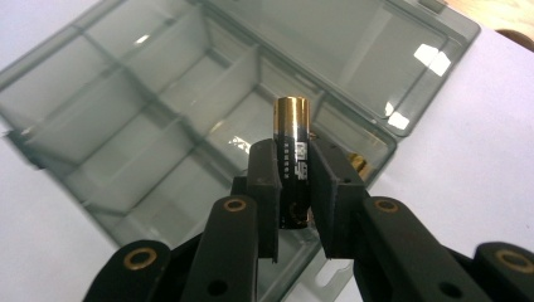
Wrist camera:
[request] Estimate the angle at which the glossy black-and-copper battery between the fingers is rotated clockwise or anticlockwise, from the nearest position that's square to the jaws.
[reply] 0 degrees
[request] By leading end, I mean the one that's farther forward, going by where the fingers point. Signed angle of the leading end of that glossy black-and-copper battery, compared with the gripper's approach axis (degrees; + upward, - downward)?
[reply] 67
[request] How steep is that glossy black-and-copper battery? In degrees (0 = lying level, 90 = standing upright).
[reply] 13 degrees
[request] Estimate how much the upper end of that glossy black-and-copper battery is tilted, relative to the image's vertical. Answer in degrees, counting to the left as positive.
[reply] 0
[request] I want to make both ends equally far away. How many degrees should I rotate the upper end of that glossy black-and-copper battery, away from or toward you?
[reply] turn it 3 degrees toward me
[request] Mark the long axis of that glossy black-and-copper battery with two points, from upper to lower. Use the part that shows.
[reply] <293, 97> and <294, 228>
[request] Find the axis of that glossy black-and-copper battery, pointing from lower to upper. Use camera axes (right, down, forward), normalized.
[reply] [0.01, -1.00, 0.09]
